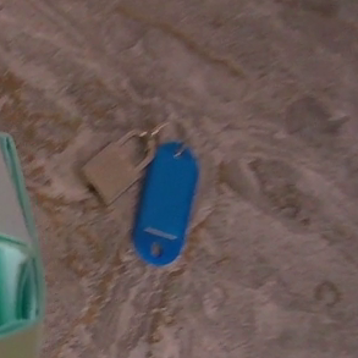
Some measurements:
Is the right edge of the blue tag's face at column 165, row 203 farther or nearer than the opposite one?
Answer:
farther
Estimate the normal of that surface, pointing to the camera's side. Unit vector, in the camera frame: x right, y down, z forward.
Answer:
[0.59, -0.14, -0.79]
